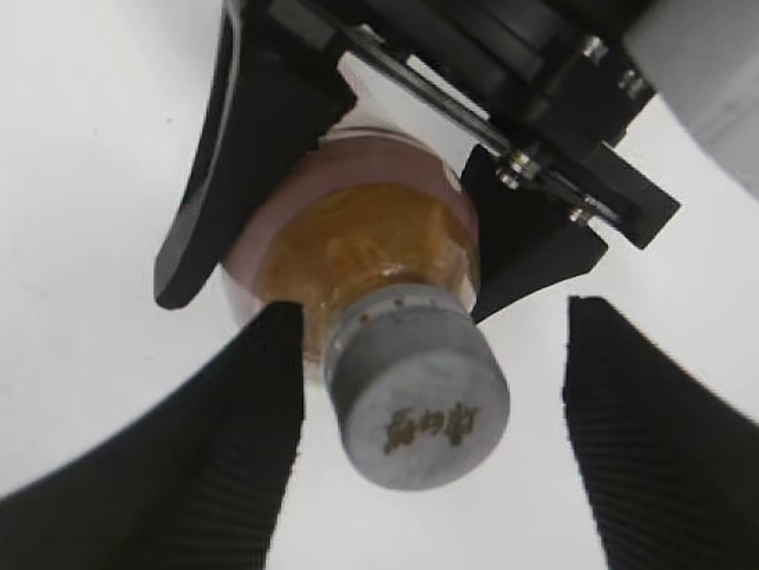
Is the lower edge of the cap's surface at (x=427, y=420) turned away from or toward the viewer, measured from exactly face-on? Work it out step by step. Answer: Normal (right, down, forward): (0.22, 0.45, -0.87)
Result: Away
